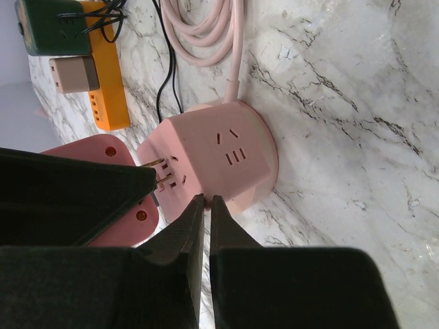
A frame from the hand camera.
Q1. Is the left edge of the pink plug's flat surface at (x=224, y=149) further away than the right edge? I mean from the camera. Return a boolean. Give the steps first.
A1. Normal (right, down, forward): [0.53, -0.29, -0.79]
Result: false

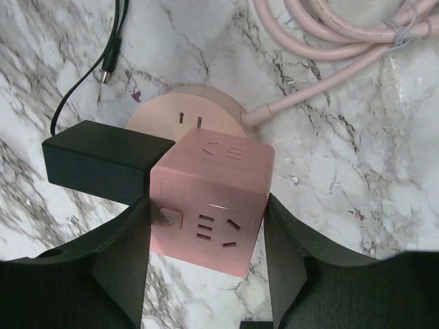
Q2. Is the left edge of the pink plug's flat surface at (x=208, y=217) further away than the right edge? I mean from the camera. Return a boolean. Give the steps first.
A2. Normal (right, down, forward): [-0.21, 0.37, -0.91]
Result: true

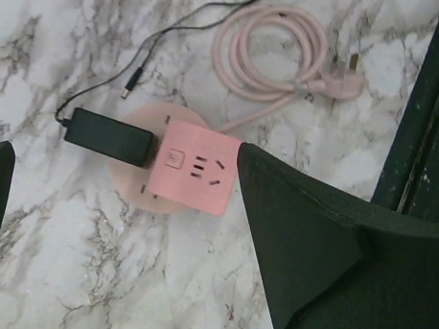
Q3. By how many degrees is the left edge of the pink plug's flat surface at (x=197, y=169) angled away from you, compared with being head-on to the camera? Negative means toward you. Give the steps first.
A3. Normal (right, down, forward): [0.10, -0.02, -0.99]
Result: -2

